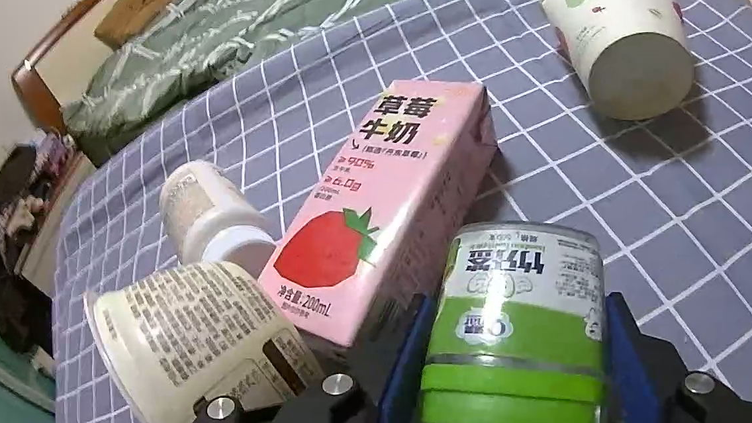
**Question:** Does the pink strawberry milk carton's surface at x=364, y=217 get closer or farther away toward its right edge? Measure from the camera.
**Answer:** closer

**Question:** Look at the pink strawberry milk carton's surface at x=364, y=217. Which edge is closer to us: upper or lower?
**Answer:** the lower edge

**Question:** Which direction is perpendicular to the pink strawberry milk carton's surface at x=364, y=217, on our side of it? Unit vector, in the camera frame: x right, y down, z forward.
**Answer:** x=-0.32, y=-0.62, z=-0.72

